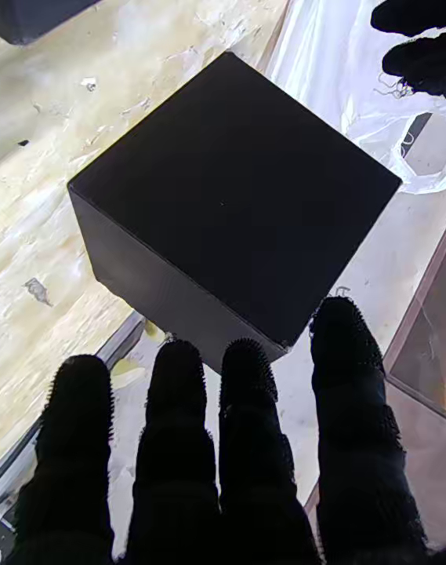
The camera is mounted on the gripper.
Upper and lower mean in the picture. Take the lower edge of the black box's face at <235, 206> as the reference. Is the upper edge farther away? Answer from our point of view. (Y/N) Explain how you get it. Normal (right, down, forward): x=0.13, y=-0.34, z=-0.93
Result: Y
